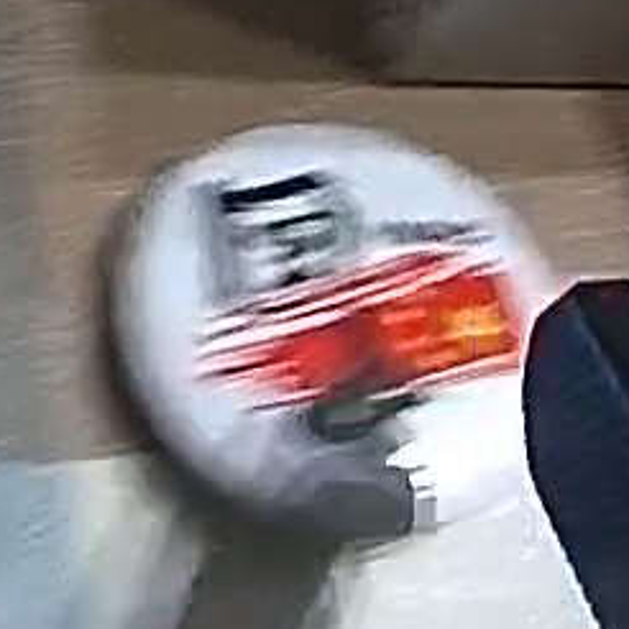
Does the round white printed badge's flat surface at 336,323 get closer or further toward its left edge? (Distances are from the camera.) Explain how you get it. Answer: Normal (right, down, forward): [0.27, -0.40, -0.88]
Result: closer
